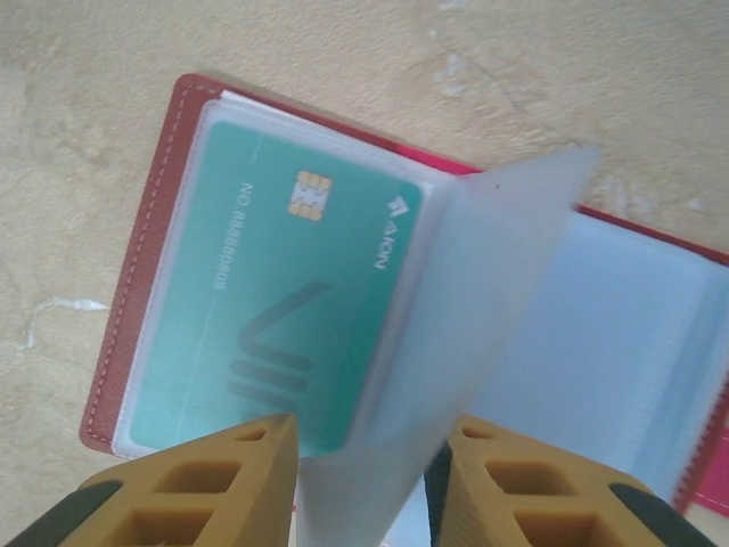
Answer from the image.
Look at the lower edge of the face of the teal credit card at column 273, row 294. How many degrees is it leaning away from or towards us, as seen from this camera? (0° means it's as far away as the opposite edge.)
8° away from us
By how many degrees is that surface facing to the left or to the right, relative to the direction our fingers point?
4° to the left
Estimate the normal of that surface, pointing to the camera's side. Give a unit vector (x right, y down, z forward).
(-0.07, 0.09, -0.99)
